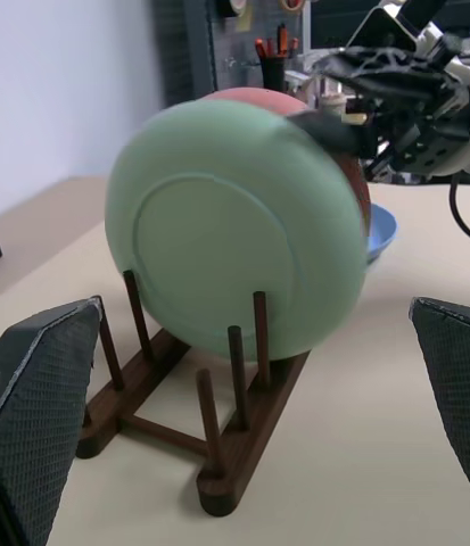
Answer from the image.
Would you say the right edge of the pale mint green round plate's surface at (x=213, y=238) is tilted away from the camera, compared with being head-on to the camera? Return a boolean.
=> False
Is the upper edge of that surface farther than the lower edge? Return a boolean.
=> False
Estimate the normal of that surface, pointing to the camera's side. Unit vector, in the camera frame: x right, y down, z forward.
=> (-0.41, 0.48, -0.78)
